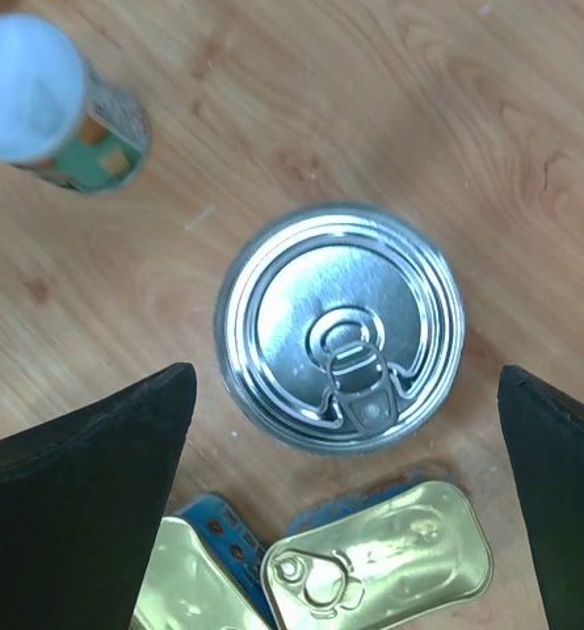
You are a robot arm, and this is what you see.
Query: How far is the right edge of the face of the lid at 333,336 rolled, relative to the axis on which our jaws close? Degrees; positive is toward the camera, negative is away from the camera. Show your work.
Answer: Normal (right, down, forward): [-0.17, -0.01, -0.99]
Line between the fingertips: [0.99, 0.00, -0.14]
Result: 2
